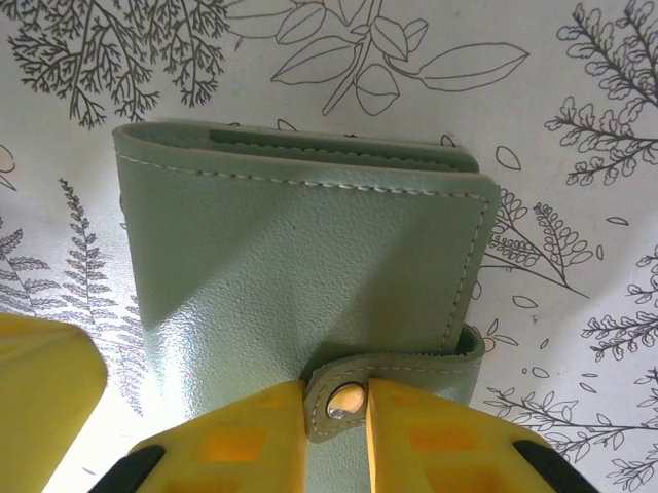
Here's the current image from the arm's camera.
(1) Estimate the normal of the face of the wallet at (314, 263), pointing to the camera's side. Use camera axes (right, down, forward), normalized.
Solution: x=-0.04, y=0.39, z=-0.92
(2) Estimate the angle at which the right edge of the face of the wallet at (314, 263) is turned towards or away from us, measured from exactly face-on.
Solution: 4 deg towards
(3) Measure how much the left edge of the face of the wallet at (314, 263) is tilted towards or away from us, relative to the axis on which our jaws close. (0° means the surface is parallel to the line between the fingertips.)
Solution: 2 deg away
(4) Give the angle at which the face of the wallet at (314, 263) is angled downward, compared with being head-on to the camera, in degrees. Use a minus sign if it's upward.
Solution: 26
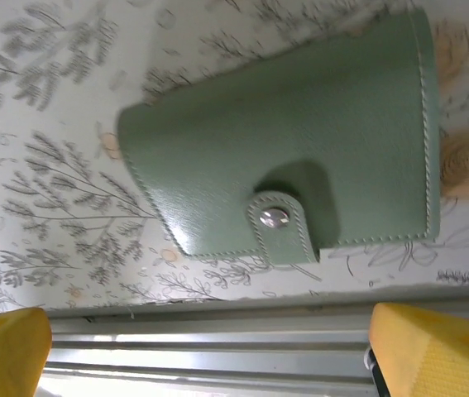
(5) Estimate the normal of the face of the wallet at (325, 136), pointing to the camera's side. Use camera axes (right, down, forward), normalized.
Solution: x=-0.18, y=0.52, z=-0.83
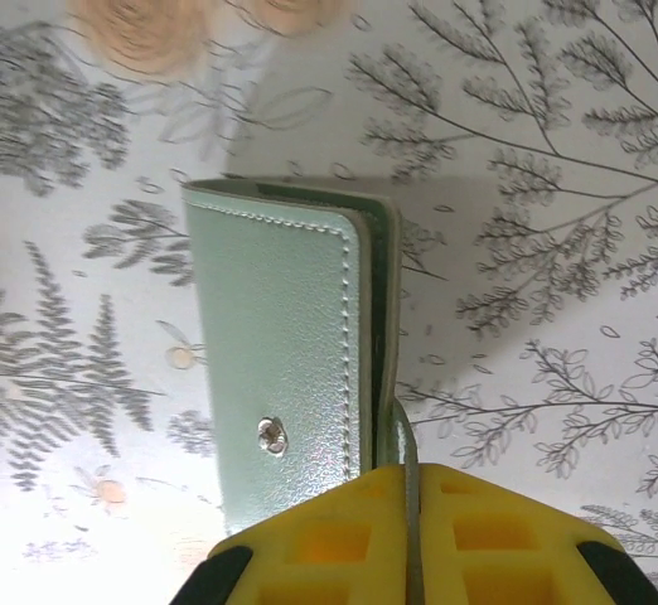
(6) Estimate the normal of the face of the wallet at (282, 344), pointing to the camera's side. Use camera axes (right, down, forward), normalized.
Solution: x=-0.69, y=0.20, z=-0.69
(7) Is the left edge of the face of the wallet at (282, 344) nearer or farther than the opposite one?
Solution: farther
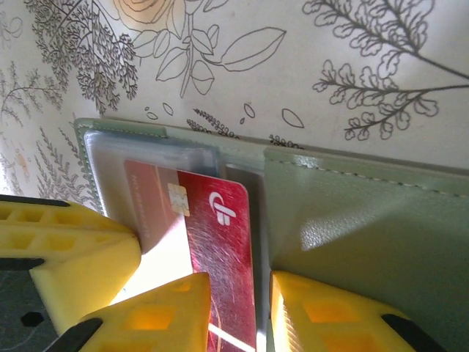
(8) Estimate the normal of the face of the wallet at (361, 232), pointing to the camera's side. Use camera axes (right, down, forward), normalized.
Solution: x=-0.57, y=0.33, z=-0.75
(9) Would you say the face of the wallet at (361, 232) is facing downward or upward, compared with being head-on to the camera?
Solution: down
